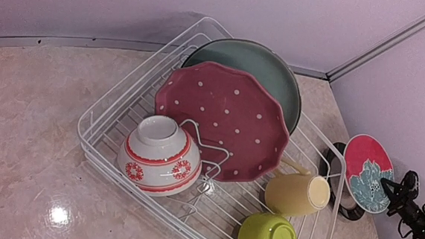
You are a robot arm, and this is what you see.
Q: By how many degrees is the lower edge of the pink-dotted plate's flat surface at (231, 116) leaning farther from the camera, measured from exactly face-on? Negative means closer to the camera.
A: 31
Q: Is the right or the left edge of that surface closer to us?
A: the right edge
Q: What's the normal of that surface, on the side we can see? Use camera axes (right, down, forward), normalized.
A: x=-0.34, y=0.50, z=-0.80
